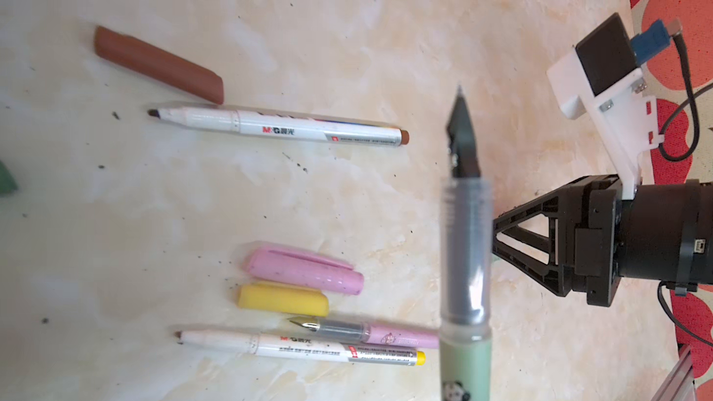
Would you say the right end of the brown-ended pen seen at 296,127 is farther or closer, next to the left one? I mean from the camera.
farther
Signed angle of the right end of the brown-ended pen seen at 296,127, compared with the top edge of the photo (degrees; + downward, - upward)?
6
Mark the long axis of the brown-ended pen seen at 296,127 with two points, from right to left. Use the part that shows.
407,138 and 148,113
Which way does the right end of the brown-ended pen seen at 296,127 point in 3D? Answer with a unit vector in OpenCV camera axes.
x=0.91, y=-0.07, z=0.41
